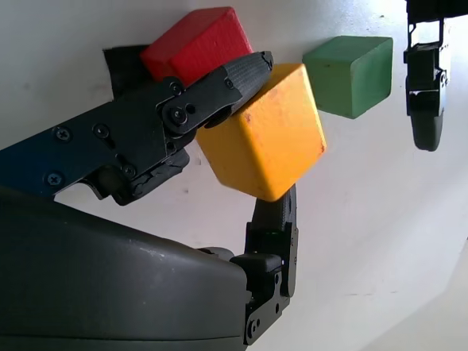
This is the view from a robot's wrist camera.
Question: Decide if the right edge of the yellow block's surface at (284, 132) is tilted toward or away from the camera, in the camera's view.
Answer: away from the camera

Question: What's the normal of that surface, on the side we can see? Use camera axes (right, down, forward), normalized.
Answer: (0.60, 0.18, -0.78)

